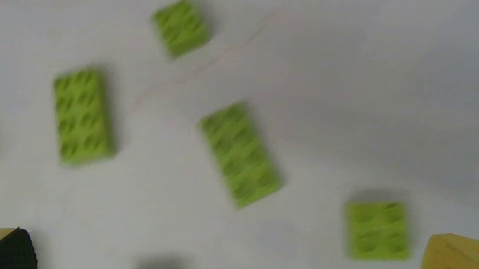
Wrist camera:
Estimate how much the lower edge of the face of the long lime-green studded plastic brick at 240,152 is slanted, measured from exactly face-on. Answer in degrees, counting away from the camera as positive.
-11
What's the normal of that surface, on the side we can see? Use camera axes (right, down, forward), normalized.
x=-0.11, y=-0.24, z=-0.96
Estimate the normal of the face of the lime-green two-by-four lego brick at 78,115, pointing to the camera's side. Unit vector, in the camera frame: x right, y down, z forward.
x=-0.08, y=-0.29, z=-0.95
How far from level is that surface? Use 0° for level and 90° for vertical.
2°.
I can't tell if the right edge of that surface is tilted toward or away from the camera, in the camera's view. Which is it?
Toward.
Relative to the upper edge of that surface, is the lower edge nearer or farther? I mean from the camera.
Nearer.
